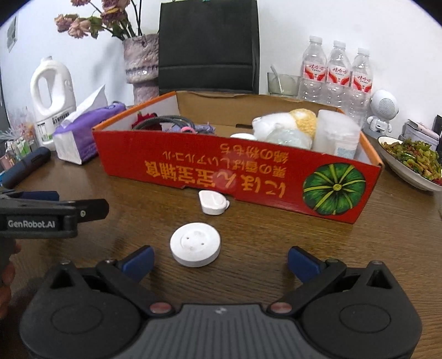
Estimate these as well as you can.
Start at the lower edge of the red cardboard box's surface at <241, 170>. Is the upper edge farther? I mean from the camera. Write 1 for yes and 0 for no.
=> 0
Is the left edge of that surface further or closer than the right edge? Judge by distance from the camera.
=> further
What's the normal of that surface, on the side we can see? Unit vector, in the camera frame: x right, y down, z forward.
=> (-0.33, 0.57, -0.76)
